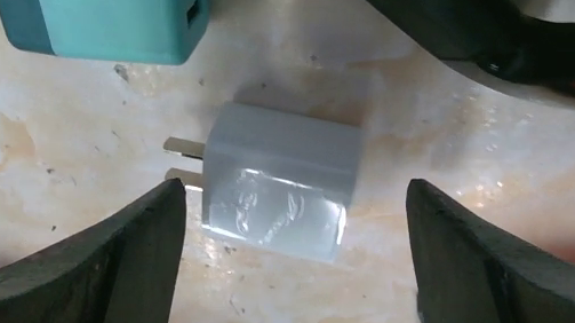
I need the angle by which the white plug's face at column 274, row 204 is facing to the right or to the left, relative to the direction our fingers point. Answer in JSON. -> {"direction": "left", "degrees": 10}
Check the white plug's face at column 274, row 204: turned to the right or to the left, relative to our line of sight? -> left
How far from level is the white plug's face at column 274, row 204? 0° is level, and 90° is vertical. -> 6°
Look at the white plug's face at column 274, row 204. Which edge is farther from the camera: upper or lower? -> the lower edge
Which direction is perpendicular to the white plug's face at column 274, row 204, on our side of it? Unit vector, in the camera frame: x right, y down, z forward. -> x=-0.20, y=0.55, z=-0.81
